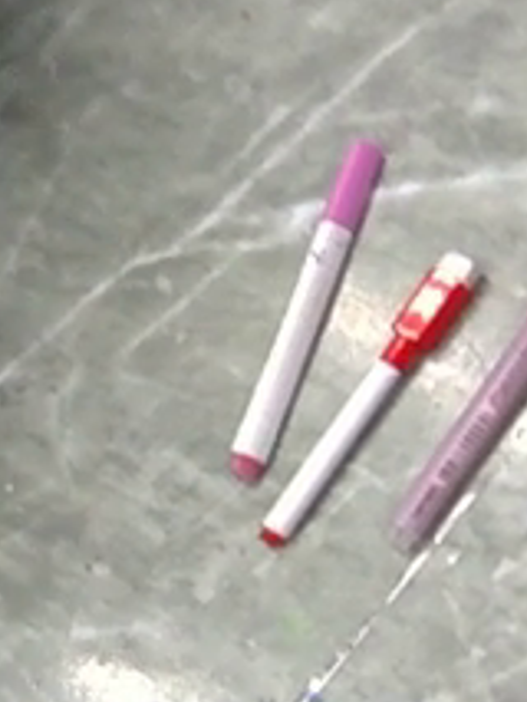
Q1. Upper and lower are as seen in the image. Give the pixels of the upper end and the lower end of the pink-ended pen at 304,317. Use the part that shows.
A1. 372,142 and 241,480

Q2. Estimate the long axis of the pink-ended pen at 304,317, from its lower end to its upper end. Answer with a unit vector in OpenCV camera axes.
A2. [0.33, -0.92, 0.22]

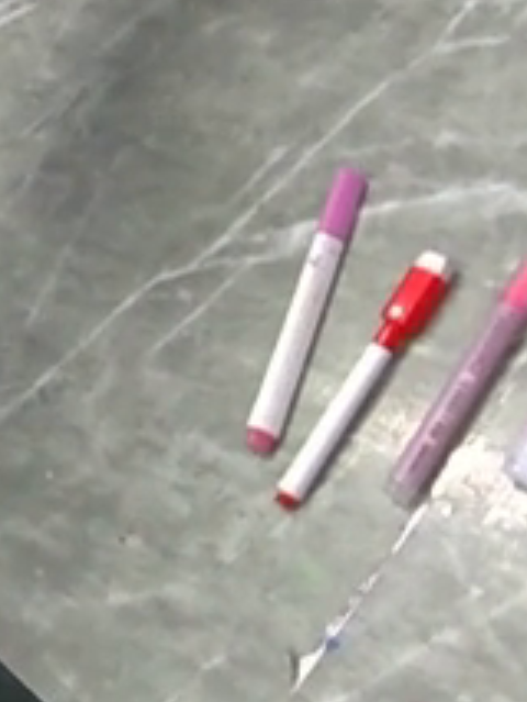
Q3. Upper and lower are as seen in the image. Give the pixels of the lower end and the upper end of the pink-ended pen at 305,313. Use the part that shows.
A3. 257,452 and 354,169

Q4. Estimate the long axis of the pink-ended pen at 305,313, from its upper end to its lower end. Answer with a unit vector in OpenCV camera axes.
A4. [-0.30, 0.91, -0.29]

